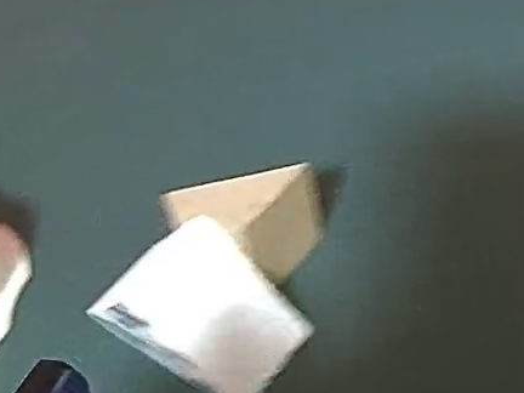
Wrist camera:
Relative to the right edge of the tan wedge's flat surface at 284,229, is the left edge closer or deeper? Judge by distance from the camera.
Closer.
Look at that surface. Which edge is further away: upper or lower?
The lower edge.
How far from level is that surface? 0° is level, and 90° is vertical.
89 degrees.
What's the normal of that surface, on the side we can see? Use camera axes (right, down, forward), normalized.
(0.73, 0.38, -0.57)
